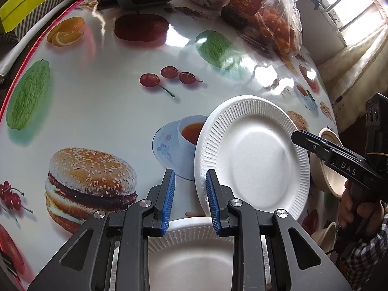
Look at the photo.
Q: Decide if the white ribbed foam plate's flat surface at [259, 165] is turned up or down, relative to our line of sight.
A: Up.
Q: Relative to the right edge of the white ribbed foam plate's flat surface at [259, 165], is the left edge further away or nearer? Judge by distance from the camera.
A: Nearer.
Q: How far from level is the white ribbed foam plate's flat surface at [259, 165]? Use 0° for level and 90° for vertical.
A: 4°.
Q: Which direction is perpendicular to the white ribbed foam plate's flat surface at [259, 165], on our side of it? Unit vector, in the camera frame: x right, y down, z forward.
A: [0.30, -0.25, -0.92]
